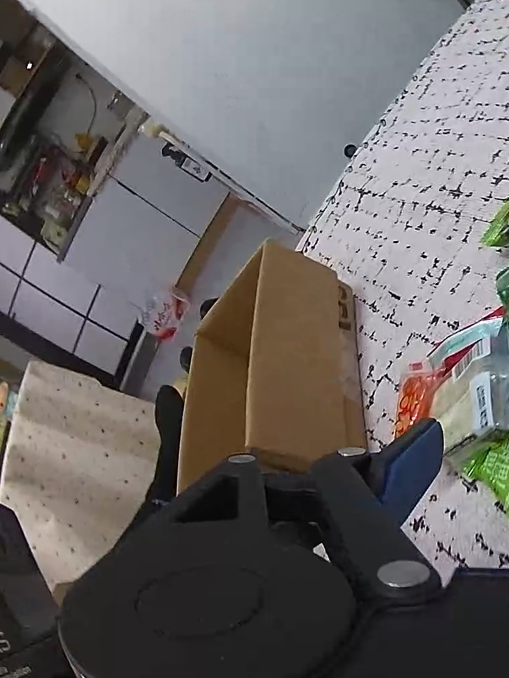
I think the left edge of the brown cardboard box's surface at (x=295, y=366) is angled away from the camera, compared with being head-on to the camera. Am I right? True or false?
false
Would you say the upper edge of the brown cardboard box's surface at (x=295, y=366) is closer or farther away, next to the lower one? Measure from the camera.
farther away
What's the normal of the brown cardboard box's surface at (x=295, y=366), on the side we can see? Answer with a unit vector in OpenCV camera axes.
x=0.44, y=-0.55, z=-0.71
